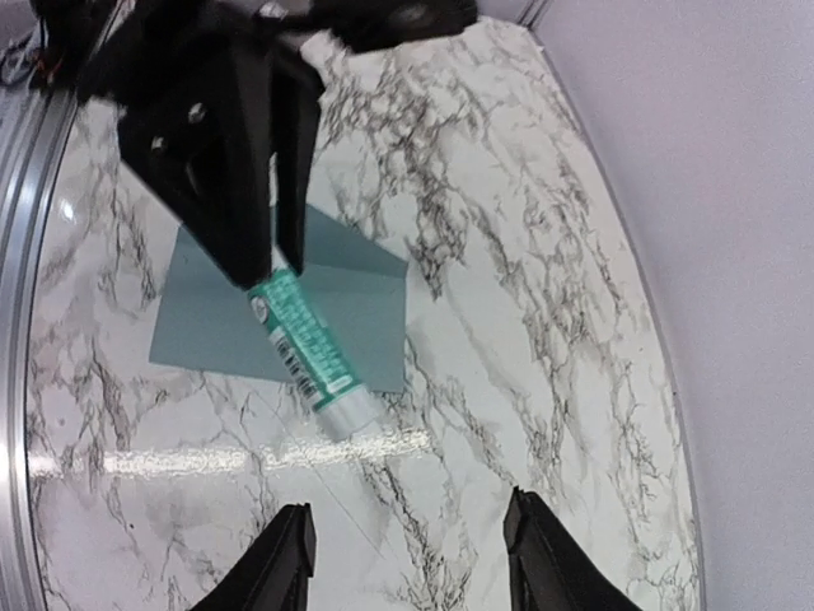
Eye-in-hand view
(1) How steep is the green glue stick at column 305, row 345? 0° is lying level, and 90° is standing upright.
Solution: 0 degrees
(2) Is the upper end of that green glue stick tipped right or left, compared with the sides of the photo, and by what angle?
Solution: left by 31 degrees
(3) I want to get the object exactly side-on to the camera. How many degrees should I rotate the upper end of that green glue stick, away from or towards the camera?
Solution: turn it towards the camera by 11 degrees
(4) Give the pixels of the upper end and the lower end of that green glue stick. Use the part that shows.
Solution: column 255, row 258 and column 357, row 431
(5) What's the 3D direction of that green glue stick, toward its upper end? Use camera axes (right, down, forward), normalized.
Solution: (-0.54, -0.83, 0.13)
